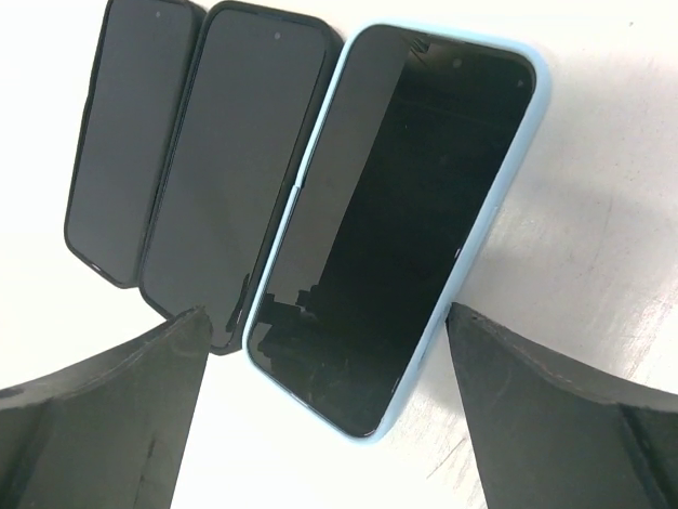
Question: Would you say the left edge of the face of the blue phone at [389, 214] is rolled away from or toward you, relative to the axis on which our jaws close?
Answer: away

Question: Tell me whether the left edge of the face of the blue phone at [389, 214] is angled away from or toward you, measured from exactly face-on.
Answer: away

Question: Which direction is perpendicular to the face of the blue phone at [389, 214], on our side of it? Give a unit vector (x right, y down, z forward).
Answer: x=-0.51, y=0.01, z=-0.86

